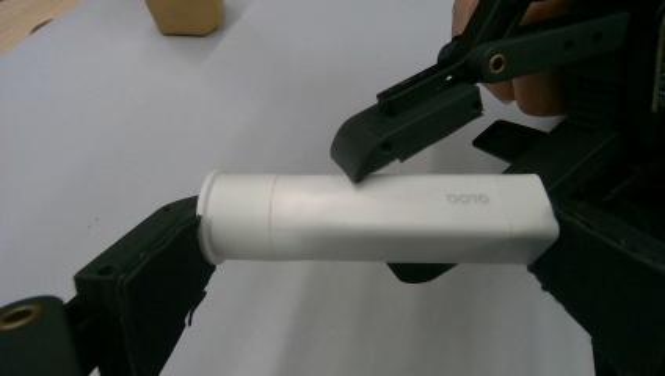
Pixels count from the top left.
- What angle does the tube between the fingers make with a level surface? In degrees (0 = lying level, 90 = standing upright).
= 5 degrees
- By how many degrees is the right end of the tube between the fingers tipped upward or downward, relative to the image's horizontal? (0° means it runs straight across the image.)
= 0 degrees
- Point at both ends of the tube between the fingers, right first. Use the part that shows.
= 558,222 and 196,219
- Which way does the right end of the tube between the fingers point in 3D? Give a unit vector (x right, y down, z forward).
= [1.00, 0.01, 0.01]
